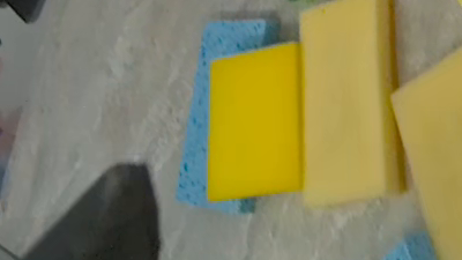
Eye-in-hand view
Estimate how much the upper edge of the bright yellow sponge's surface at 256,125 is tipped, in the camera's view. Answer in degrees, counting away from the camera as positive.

4

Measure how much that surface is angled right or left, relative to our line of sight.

left by 33 deg

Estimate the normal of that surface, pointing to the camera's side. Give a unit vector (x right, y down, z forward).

x=-0.57, y=-0.06, z=-0.82

